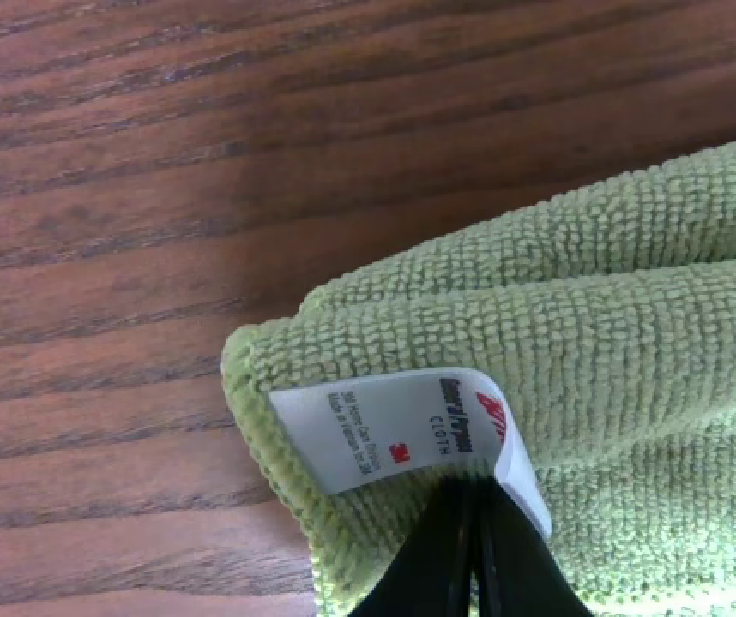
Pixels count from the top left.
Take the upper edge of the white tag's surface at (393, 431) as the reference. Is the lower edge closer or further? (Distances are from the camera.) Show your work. Normal (right, down, forward): [-0.10, 0.53, -0.84]
Result: further
